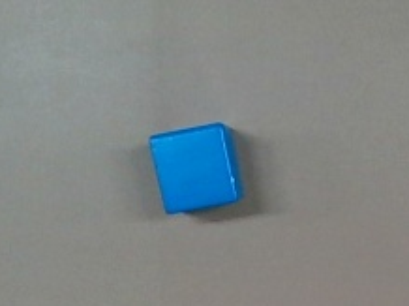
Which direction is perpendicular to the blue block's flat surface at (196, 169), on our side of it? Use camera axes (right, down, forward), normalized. [-0.17, -0.02, -0.98]
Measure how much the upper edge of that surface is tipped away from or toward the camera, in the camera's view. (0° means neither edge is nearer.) 0 deg.
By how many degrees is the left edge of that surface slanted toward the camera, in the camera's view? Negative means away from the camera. -11
